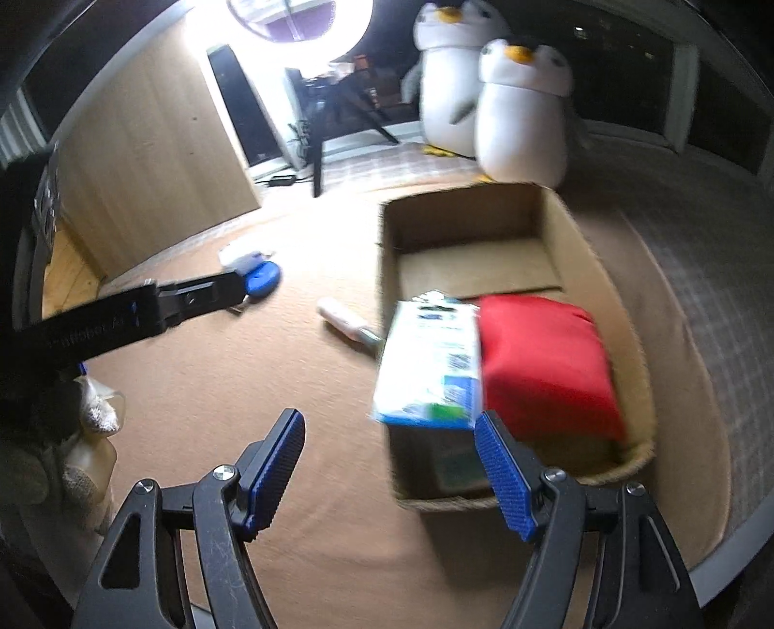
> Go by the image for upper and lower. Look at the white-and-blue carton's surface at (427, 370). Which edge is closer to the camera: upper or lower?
the lower edge
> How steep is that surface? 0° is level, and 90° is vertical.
19°
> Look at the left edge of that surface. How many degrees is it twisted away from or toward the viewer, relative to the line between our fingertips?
4° away from the viewer
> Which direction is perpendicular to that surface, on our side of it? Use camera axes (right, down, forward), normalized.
x=-0.06, y=-0.78, z=-0.62
